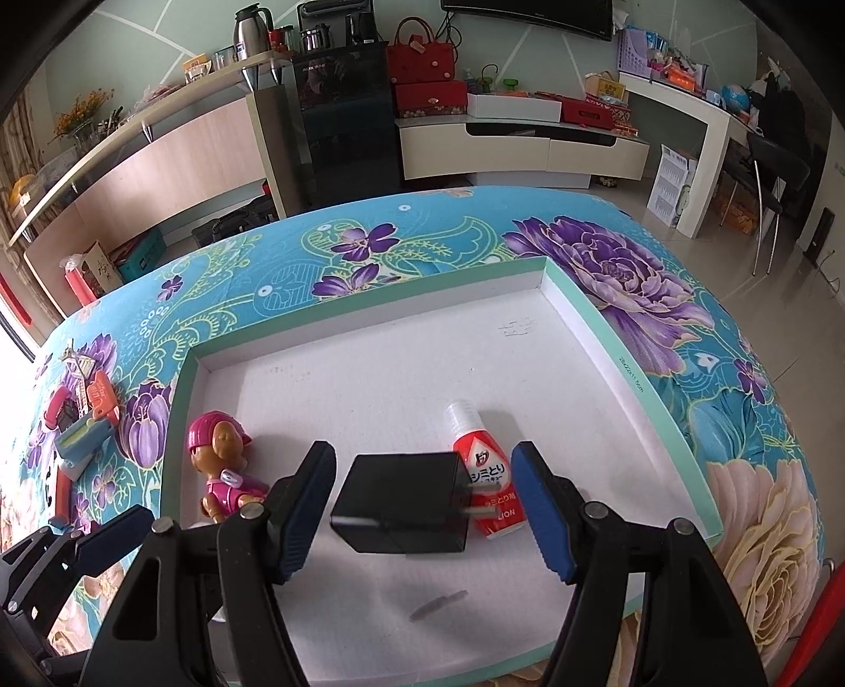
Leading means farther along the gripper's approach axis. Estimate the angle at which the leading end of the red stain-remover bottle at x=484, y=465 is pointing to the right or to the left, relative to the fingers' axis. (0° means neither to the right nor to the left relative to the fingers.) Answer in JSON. {"direction": "left", "degrees": 20}
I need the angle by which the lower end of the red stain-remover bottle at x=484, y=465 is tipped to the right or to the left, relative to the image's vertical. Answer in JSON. {"direction": "right", "degrees": 24}
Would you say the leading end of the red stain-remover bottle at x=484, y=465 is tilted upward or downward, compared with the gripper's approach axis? up
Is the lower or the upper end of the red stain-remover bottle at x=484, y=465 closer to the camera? lower
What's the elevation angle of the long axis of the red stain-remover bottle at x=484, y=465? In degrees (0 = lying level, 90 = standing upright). 5 deg
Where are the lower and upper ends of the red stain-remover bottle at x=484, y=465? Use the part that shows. x=513, y=530 and x=455, y=401
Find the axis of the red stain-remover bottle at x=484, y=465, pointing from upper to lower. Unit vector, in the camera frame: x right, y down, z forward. x=0.30, y=0.66, z=-0.69
